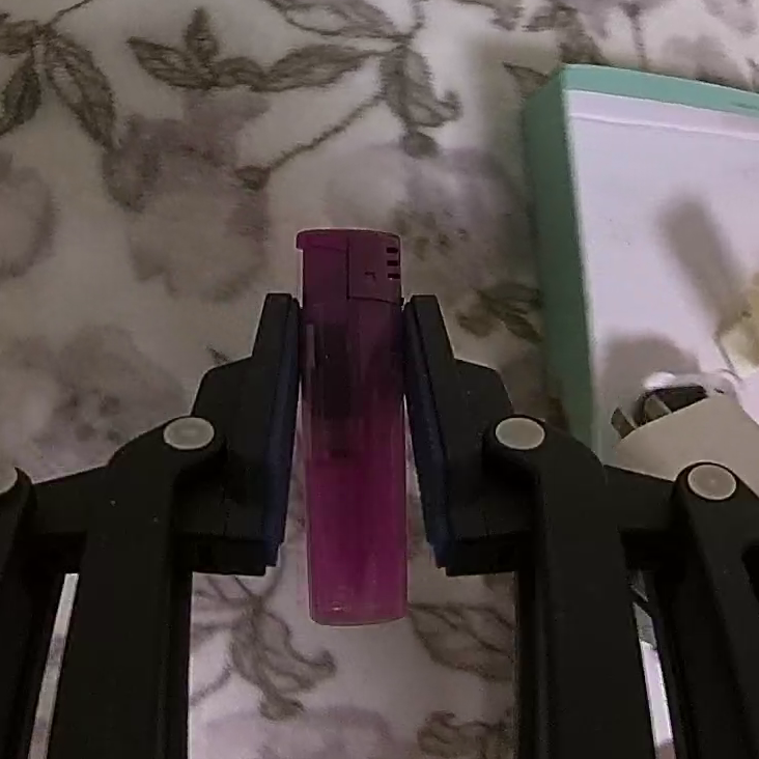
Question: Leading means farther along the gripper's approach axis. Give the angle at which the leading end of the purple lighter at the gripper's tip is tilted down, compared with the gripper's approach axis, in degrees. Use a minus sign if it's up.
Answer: -61

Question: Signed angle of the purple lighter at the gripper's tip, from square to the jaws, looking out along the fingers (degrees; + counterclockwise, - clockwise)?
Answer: 2

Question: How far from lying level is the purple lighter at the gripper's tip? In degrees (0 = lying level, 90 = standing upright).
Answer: 7 degrees

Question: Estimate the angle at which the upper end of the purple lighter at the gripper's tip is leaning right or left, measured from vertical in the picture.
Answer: 2 degrees left

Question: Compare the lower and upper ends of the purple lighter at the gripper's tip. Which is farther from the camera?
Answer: lower

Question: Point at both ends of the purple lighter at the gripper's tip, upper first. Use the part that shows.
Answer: (347,229) and (361,624)

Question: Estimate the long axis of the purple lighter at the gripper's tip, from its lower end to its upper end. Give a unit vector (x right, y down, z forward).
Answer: [-0.04, -0.99, -0.12]

